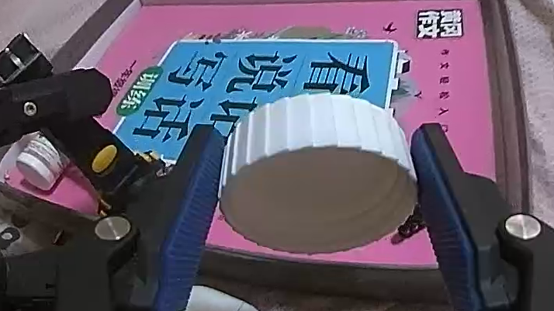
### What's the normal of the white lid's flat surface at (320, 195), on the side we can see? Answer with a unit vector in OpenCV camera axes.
(-0.02, 0.74, -0.67)

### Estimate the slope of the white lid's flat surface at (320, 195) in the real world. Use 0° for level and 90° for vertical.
83°

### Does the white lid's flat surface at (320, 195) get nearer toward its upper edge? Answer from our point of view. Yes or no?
yes

